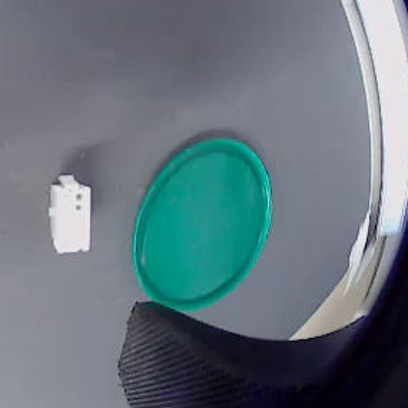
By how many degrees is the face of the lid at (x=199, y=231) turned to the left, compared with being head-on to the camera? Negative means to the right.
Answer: -31
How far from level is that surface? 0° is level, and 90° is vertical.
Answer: 1 degree.
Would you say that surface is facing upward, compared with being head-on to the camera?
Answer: No.
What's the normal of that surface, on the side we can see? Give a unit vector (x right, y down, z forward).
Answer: [0.51, 0.14, -0.85]
